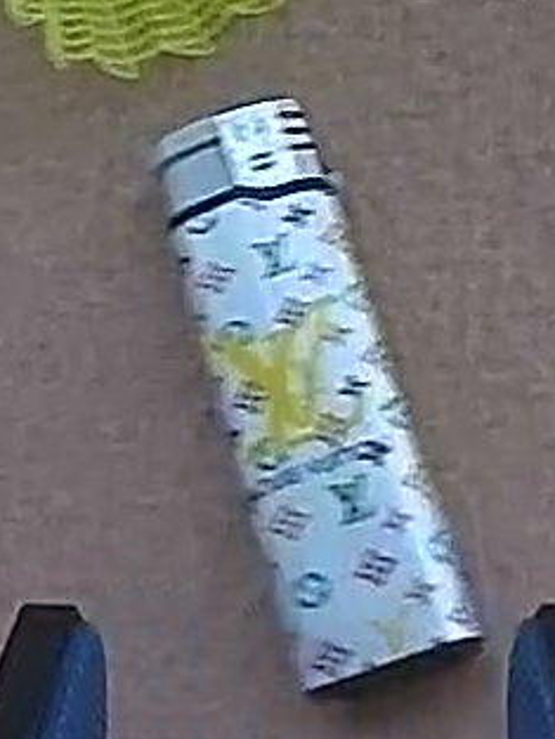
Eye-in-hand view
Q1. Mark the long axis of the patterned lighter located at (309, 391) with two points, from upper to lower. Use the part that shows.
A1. (215, 114) and (405, 666)

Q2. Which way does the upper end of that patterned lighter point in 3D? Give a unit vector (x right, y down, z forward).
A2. x=-0.29, y=-0.86, z=0.41

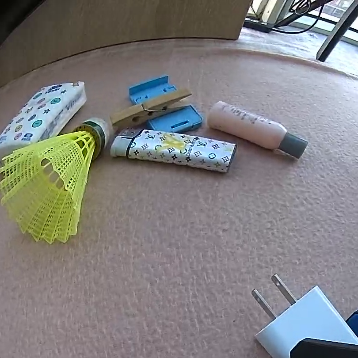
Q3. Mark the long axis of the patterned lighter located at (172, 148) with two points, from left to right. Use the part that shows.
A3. (112, 141) and (232, 160)

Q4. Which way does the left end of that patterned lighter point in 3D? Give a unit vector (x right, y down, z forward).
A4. x=-0.95, y=-0.21, z=0.21

